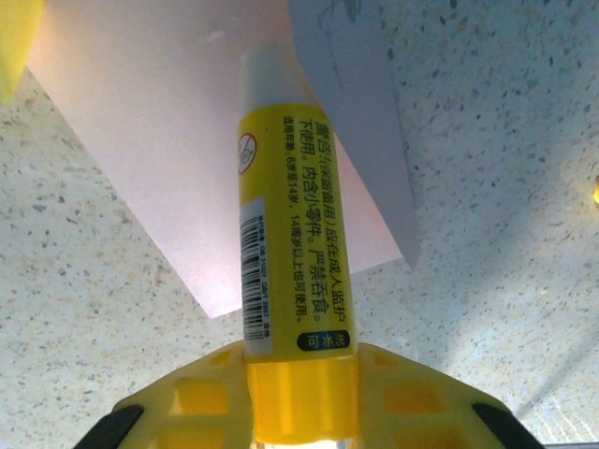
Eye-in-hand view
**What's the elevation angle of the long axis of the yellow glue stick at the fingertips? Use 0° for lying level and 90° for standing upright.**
47 deg

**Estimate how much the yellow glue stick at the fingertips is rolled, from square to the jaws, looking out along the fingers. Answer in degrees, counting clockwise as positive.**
-4

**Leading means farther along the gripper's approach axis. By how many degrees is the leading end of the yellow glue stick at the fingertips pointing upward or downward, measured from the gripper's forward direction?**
Up by 53 deg

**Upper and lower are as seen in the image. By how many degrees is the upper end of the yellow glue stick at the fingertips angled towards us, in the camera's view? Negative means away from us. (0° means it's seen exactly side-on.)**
-12

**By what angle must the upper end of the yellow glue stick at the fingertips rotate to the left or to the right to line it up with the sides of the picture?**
Turn it right by 3 deg

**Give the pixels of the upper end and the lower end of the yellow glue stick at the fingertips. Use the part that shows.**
column 280, row 42 and column 304, row 445

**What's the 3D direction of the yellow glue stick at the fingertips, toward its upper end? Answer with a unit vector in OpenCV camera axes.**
[-0.06, -0.98, 0.20]

